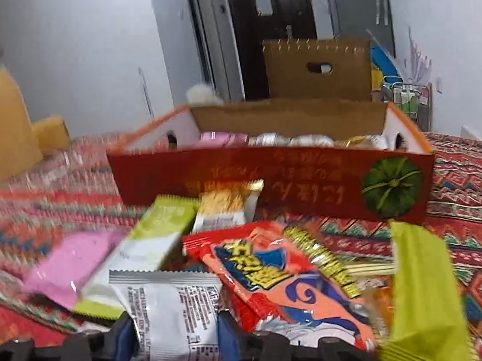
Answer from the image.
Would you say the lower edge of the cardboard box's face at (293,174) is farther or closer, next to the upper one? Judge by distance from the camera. farther
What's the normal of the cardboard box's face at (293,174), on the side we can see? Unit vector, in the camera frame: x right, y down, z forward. [-0.24, 0.45, -0.86]
